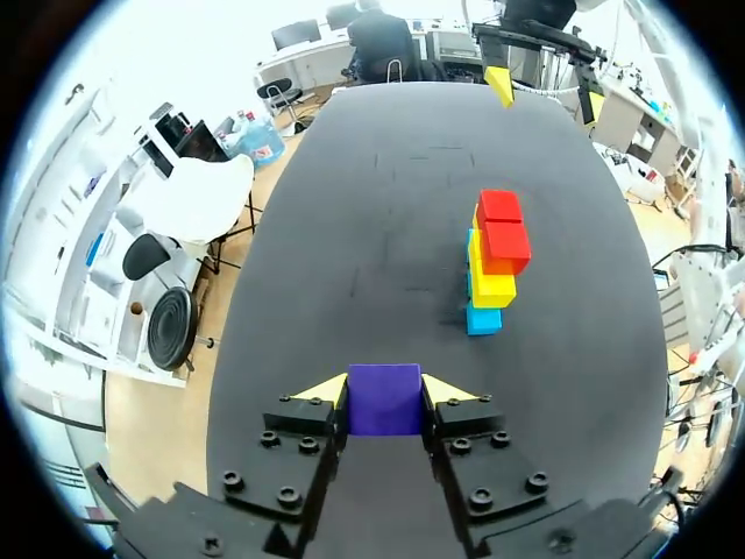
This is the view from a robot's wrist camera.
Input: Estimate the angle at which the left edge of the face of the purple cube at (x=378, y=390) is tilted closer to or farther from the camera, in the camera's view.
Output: farther by 3°
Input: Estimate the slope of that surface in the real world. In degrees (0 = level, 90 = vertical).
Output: 28°
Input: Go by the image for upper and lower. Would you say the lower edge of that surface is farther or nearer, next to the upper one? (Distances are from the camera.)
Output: nearer
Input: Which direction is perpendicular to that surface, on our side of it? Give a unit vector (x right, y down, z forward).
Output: [-0.06, -0.79, -0.61]
